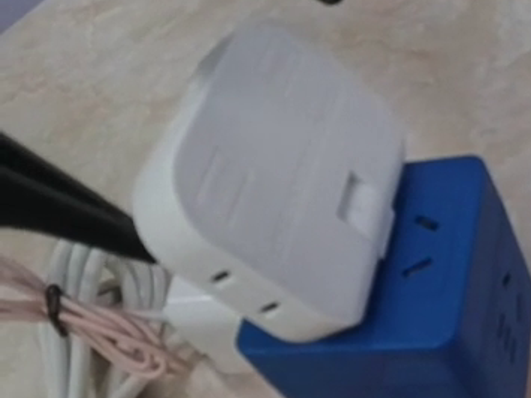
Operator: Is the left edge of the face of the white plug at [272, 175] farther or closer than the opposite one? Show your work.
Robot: Normal (right, down, forward): [0.57, -0.35, -0.74]
Result: closer
